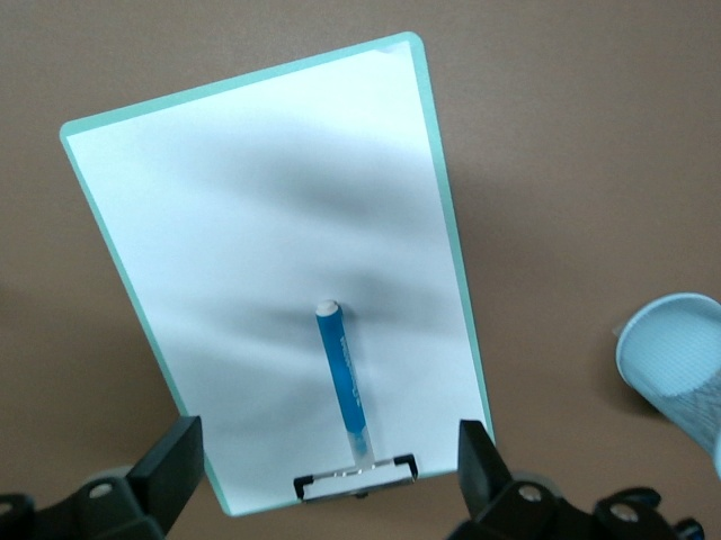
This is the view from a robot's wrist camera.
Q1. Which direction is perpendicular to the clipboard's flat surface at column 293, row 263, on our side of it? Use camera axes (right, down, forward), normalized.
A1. (0.01, 0.29, -0.96)

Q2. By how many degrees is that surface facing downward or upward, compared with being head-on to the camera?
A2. 16° down

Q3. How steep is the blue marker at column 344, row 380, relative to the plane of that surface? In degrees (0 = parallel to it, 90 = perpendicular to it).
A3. 5°

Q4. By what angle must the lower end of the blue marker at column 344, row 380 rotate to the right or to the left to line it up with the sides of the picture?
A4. turn it 13° left

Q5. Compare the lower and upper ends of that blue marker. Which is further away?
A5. lower

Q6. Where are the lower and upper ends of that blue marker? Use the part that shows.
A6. column 365, row 466 and column 325, row 301

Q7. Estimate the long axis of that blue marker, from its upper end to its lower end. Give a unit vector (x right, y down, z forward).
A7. (0.18, 0.91, 0.37)

